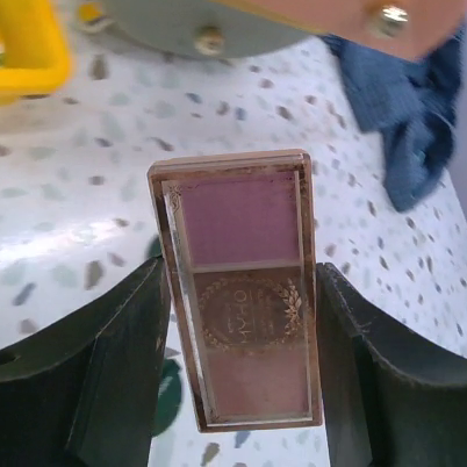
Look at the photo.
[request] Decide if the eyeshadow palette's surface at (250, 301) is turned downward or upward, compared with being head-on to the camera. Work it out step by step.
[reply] Normal (right, down, forward): x=-0.07, y=0.46, z=-0.89
Result: Downward
